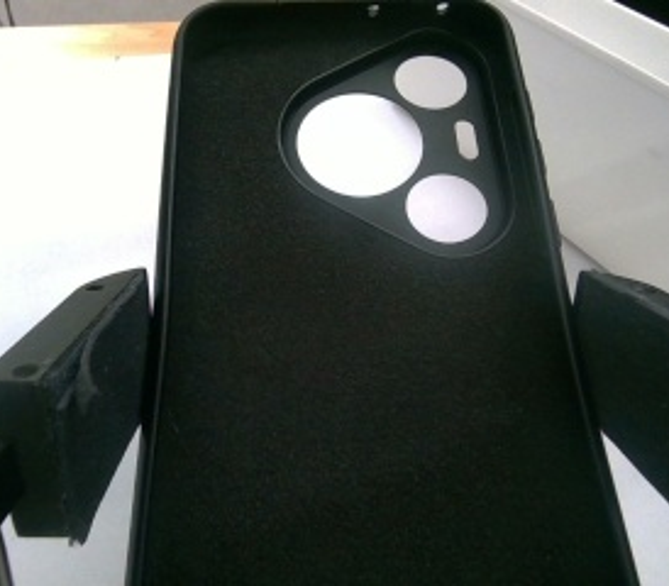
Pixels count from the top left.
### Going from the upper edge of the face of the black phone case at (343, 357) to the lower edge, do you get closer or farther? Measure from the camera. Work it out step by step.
Normal (right, down, forward): [0.06, -0.40, -0.92]
Result: closer

